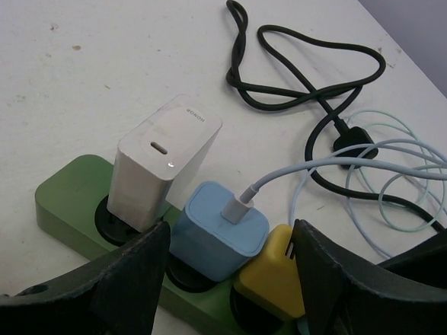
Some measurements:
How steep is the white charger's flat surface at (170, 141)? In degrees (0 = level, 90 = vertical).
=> 2°
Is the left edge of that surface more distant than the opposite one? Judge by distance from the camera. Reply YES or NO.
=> NO
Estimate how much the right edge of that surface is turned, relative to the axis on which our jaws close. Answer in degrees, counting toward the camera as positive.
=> -23
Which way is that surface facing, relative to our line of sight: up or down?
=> up
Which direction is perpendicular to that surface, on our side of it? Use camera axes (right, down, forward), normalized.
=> [0.34, -0.49, -0.80]
